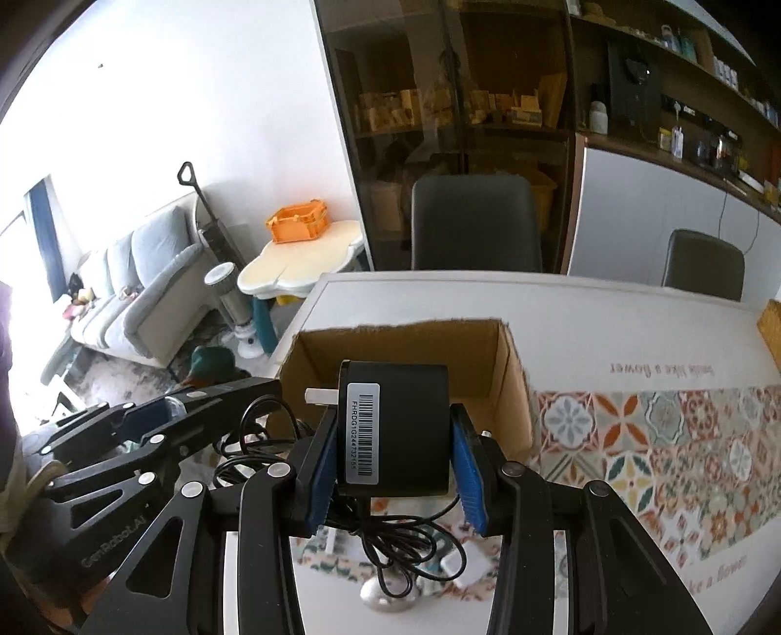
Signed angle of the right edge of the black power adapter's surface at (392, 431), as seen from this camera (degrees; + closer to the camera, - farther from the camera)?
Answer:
0
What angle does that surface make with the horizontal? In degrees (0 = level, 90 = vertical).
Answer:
29°
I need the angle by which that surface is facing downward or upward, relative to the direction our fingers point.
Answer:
Upward by 32°
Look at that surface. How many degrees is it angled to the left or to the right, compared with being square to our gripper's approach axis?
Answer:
0°
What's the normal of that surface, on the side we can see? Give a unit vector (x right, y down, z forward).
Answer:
x=-0.01, y=-0.35, z=-0.94
